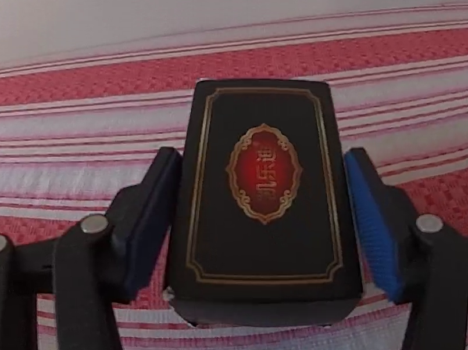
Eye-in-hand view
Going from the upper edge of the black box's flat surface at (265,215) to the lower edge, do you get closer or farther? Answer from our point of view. closer
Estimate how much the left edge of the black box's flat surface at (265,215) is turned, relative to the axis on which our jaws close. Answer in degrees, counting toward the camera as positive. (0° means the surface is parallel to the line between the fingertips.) 2
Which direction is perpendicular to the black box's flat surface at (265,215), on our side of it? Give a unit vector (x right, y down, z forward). x=-0.01, y=-0.52, z=-0.86
